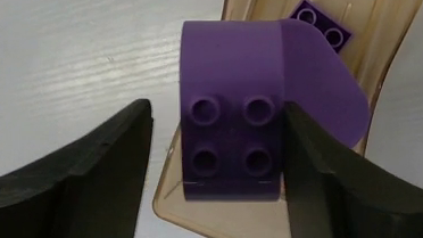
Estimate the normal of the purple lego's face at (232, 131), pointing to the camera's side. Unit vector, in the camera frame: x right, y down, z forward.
(-0.03, 0.19, -0.98)
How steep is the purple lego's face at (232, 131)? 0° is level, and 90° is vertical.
11°.
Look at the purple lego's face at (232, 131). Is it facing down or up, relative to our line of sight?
Down.
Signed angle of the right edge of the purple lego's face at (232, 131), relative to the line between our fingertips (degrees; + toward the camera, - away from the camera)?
-1
